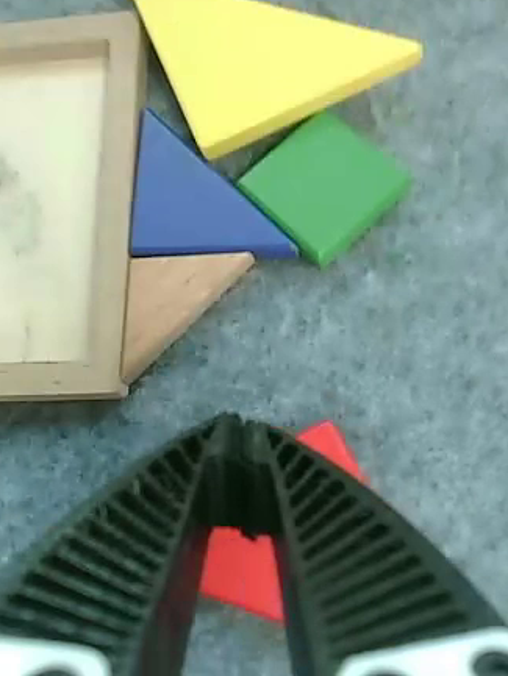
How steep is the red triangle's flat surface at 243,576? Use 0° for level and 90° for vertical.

4°.

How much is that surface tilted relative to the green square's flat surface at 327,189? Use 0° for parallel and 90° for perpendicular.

4°.

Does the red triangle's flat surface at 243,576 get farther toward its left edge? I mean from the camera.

Yes.

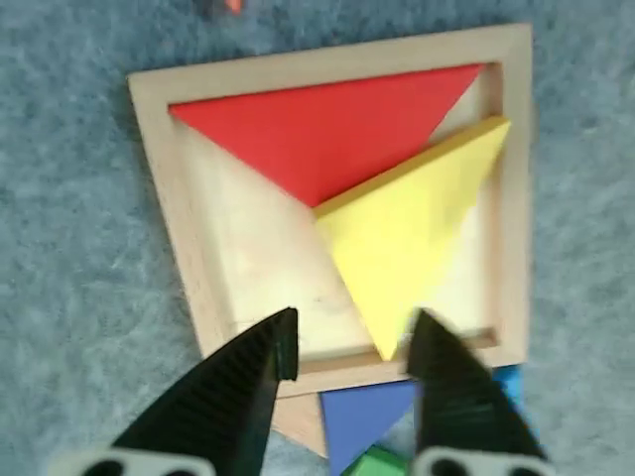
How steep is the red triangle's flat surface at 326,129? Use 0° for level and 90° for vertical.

2°.

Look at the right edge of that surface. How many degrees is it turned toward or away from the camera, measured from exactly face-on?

4° away.

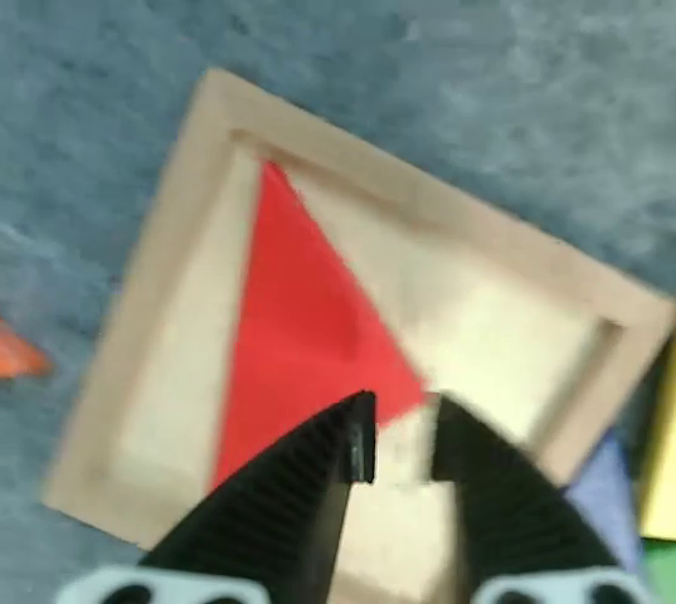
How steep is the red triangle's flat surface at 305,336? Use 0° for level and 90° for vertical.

2°.

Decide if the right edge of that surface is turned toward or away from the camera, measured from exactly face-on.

Toward.

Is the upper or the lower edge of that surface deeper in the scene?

Lower.

